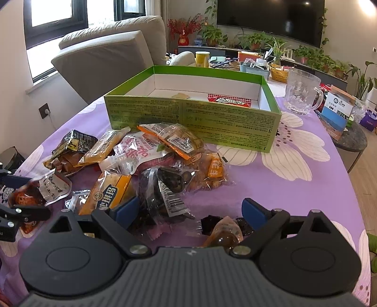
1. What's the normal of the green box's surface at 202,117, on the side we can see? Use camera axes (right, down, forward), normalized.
(-0.25, 0.63, -0.74)
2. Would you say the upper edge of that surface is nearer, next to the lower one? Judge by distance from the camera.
yes
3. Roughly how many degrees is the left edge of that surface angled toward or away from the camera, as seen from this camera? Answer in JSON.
{"direction": "away", "degrees": 12}
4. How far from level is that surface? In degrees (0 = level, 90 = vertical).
90°
